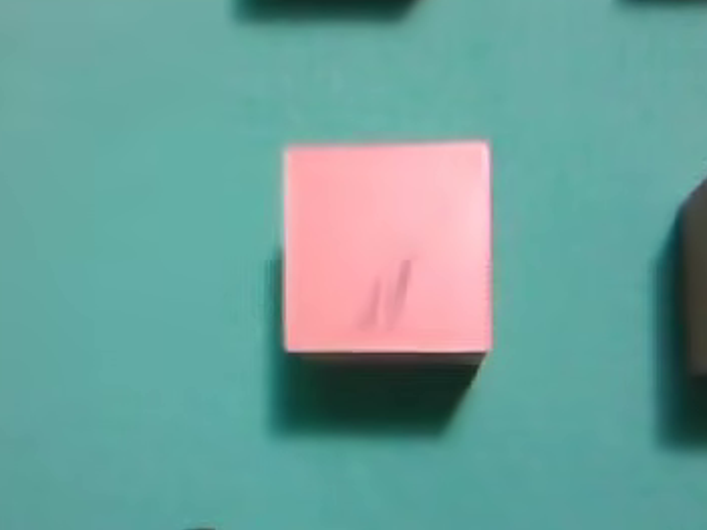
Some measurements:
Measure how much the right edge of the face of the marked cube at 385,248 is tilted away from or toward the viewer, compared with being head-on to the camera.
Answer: Toward by 3°.
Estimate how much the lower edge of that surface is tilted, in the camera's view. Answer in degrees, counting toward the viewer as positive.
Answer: 6
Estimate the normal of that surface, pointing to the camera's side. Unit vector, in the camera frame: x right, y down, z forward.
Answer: x=-0.09, y=-0.09, z=-0.99
